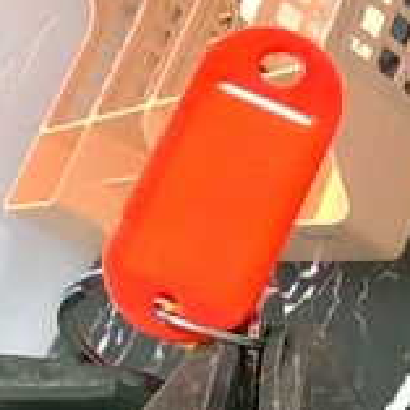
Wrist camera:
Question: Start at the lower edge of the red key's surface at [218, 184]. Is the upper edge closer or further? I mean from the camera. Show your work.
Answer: Normal (right, down, forward): (-0.02, -0.33, -0.94)
Result: Further.

